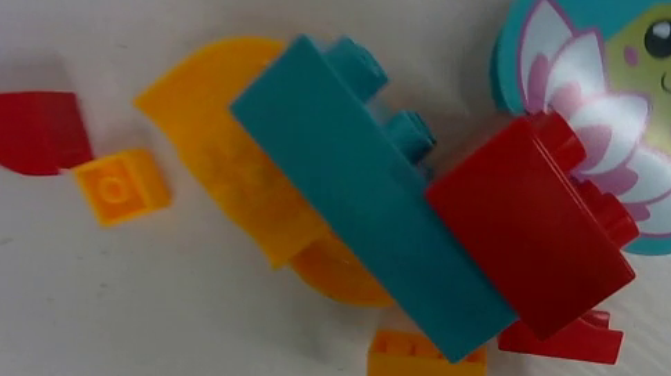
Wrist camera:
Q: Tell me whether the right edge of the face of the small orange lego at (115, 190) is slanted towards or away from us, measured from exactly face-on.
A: towards
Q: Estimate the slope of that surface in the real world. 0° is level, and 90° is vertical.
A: 2°
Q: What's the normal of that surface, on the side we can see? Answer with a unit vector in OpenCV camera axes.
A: (-0.19, 0.16, -0.97)
